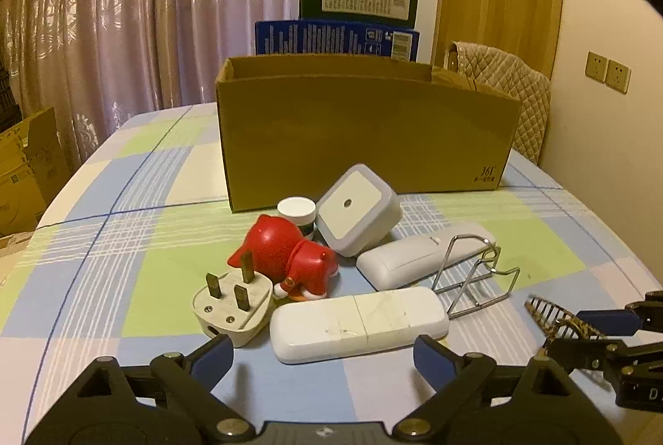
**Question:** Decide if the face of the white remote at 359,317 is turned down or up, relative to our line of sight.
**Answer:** Up

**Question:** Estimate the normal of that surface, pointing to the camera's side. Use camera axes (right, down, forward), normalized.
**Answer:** [0.05, -0.79, -0.61]

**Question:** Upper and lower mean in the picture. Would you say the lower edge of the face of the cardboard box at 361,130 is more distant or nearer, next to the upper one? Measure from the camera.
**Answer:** More distant

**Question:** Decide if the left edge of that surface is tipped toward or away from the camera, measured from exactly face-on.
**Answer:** Toward

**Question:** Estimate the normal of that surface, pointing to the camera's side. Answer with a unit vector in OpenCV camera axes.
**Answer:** [0.27, 0.58, -0.77]

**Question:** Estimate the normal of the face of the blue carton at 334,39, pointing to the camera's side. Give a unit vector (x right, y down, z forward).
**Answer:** [0.18, 0.58, -0.79]

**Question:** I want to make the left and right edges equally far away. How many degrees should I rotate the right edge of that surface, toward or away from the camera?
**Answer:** Turn it 11° toward the camera

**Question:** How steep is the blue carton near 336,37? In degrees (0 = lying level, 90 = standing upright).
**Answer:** 1°

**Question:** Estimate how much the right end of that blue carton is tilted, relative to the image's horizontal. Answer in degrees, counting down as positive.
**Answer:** 2

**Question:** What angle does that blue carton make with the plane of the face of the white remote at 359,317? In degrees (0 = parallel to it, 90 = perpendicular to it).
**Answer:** 0°

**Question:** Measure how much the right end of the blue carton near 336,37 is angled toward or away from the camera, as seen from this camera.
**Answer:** 12° away

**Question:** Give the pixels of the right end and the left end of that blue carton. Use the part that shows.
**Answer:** 418,45 and 255,40

